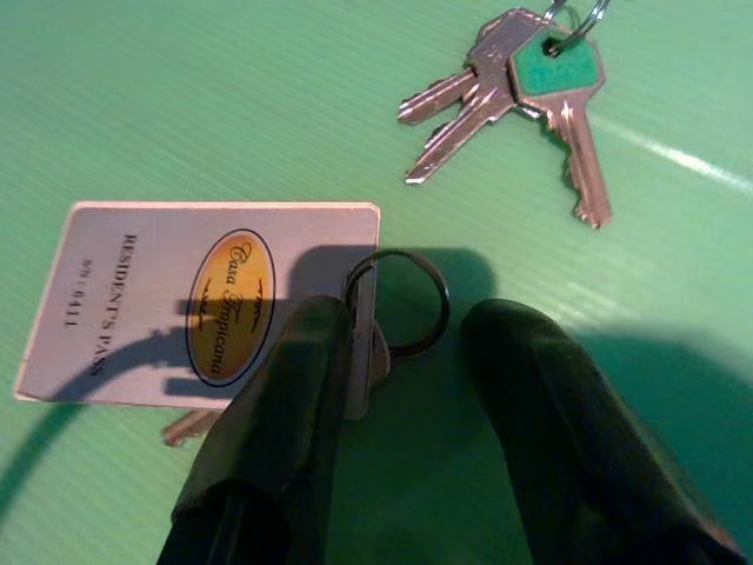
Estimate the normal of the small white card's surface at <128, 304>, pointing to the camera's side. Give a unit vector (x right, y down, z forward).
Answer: (-0.08, -0.38, -0.92)
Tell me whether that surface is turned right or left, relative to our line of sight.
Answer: left
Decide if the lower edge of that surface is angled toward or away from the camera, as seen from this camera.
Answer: toward
